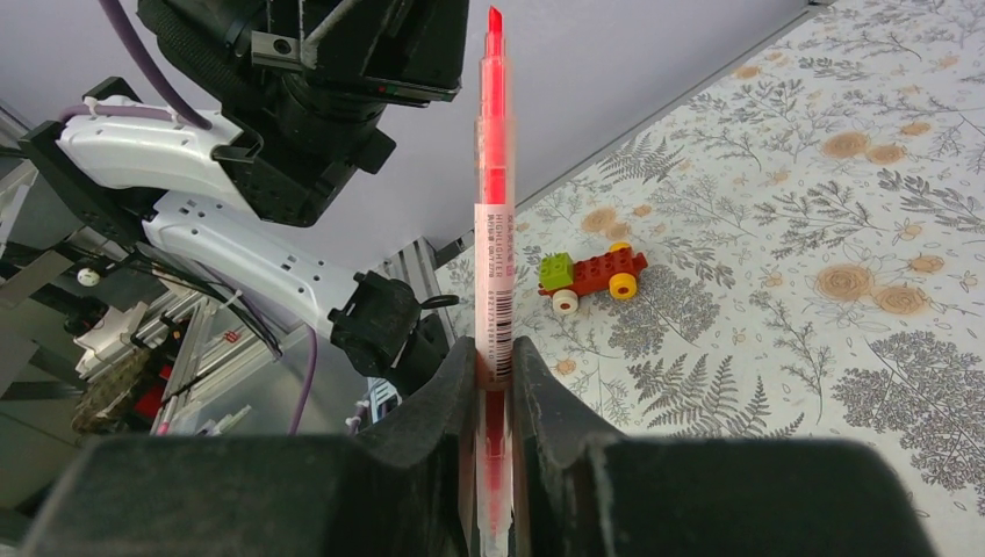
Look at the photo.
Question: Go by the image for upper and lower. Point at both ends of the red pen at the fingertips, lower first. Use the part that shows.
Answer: (494, 556) and (495, 7)

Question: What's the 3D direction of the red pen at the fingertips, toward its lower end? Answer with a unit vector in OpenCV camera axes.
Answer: x=0.00, y=0.99, z=0.13

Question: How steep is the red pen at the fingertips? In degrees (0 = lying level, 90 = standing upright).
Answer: 46°

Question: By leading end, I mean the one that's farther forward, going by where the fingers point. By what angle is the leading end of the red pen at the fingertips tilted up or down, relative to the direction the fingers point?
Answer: 48° up

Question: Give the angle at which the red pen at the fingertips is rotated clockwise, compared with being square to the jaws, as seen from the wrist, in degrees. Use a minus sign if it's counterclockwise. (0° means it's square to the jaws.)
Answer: 1

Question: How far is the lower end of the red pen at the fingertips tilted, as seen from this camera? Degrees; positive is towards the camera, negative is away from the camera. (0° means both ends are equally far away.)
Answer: -10

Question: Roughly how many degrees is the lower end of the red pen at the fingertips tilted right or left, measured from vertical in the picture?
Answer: 0°

